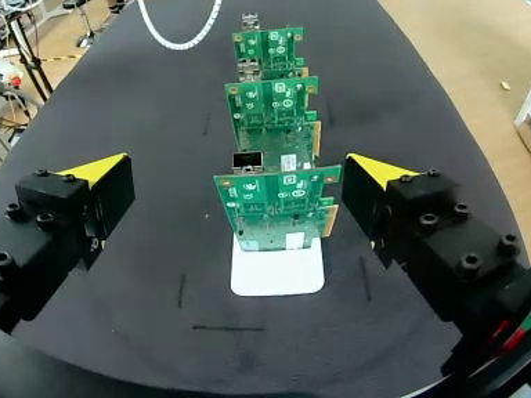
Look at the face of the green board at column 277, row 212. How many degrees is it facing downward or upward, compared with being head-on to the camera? 63° down
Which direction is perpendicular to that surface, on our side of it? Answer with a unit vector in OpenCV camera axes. (0.01, 0.87, -0.50)
